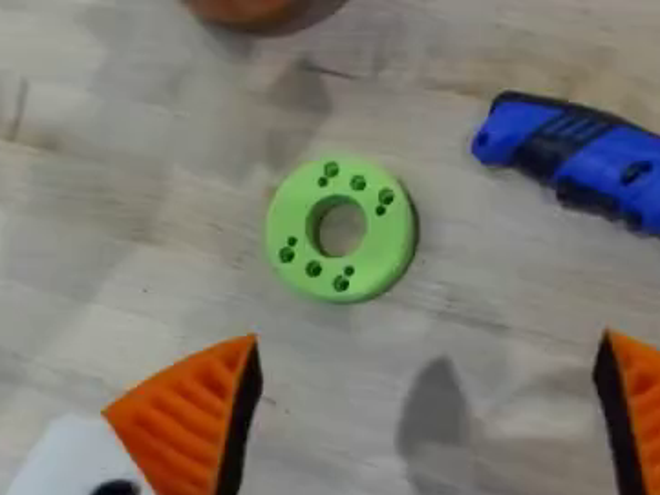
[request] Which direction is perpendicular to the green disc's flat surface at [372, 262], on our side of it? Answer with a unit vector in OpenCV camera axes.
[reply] (-0.30, -0.19, -0.94)
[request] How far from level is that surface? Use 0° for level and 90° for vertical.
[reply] 1 deg
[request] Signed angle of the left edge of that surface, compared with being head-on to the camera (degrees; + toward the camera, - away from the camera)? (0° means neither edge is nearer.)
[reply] -14
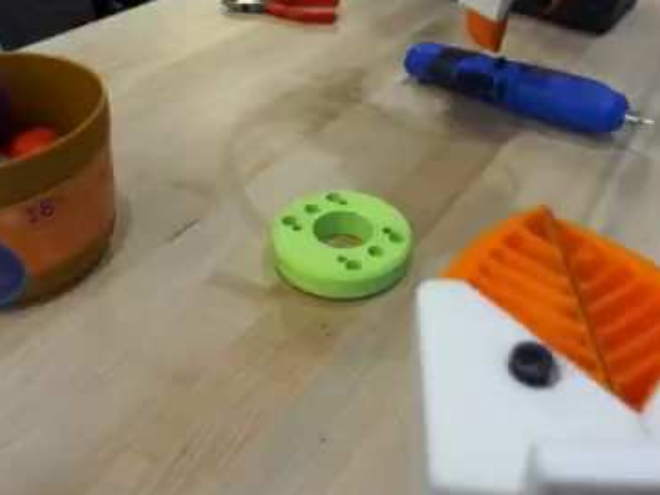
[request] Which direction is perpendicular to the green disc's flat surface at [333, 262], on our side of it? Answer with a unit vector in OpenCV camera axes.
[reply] (0.02, -0.75, -0.66)
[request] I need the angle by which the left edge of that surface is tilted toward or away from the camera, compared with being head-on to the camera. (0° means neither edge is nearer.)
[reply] toward by 2 deg
